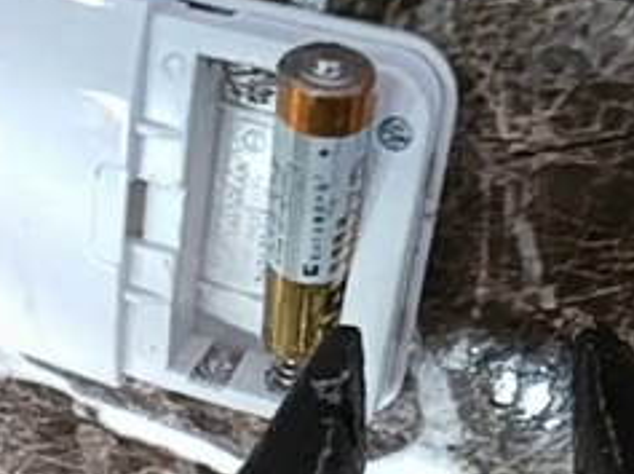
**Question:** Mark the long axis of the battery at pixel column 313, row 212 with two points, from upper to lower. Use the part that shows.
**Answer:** column 337, row 44 and column 292, row 380

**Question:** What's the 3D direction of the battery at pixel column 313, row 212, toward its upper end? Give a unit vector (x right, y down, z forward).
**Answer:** x=0.11, y=-0.73, z=-0.68

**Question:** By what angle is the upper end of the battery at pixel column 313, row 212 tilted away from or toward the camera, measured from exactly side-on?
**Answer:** 43° toward

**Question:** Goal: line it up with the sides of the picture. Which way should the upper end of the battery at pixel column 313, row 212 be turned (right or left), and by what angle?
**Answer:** turn it 8° left

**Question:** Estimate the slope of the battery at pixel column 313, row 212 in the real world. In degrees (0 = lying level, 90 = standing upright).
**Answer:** 17°

